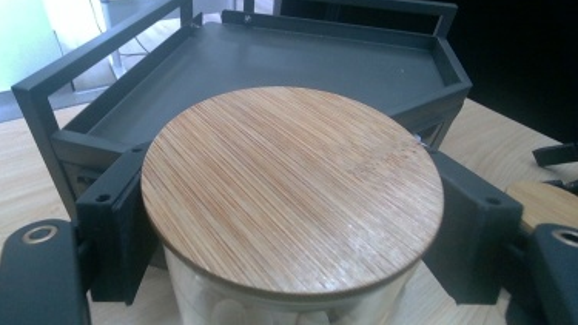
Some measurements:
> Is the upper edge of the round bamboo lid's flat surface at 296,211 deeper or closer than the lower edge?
deeper
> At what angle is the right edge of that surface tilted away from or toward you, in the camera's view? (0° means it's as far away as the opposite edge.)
8° away
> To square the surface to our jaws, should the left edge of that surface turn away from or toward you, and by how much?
turn it 1° away from me
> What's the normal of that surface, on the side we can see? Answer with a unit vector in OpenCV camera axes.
(0.09, -0.72, -0.69)
